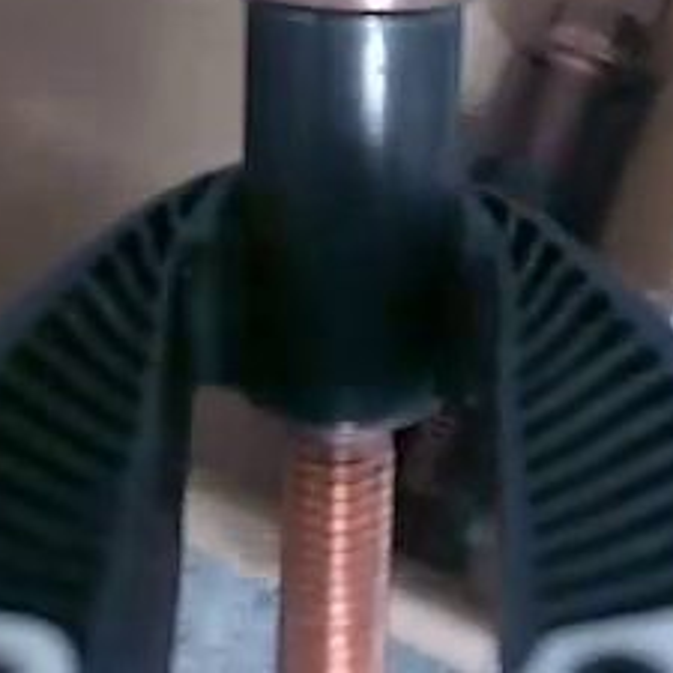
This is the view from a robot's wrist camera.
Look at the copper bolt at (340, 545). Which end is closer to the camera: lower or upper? Upper
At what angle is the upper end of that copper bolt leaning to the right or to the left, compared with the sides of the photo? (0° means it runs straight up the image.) 3° right
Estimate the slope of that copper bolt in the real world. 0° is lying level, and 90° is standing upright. 24°
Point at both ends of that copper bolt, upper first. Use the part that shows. (346, 426) and (333, 672)
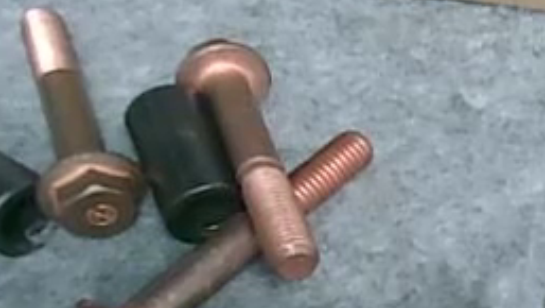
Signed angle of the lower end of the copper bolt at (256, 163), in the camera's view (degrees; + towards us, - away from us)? 51
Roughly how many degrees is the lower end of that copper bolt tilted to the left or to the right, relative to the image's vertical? 19° right
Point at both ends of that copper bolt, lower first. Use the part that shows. (296, 280) and (214, 41)
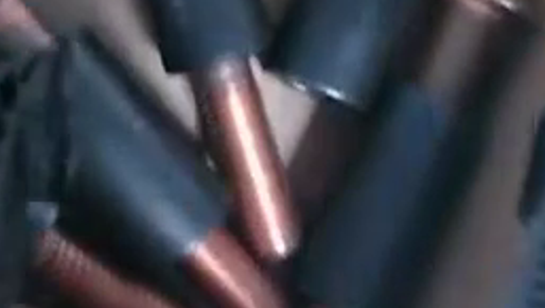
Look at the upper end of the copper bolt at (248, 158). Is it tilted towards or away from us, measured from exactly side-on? Towards
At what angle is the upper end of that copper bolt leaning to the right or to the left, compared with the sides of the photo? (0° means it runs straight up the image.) 21° left
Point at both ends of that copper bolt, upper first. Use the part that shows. (212, 64) and (286, 258)
